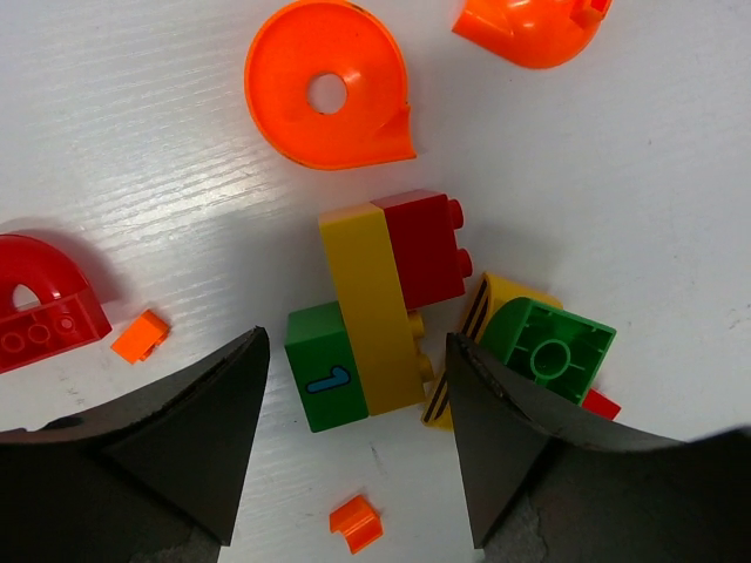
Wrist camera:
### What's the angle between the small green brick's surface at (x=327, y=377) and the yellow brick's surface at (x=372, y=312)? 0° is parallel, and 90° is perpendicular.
2°

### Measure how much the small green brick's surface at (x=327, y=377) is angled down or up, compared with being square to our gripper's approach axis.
up by 34°

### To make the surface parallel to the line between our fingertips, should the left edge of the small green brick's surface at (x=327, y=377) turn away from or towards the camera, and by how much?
turn it away from the camera by 8°

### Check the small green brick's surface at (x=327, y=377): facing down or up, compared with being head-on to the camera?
down

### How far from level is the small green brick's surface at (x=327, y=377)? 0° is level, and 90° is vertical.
2°

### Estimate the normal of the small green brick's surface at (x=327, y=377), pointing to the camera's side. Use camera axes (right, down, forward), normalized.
x=0.14, y=0.27, z=-0.95

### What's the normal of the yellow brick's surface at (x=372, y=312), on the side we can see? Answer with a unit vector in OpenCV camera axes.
x=0.13, y=0.24, z=-0.96

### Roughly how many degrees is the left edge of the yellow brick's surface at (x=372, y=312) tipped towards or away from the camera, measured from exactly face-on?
towards by 7°

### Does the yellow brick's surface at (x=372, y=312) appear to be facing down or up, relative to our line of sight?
down

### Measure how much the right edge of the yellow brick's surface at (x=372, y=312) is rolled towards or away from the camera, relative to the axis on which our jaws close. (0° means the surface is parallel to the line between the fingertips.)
away by 8°

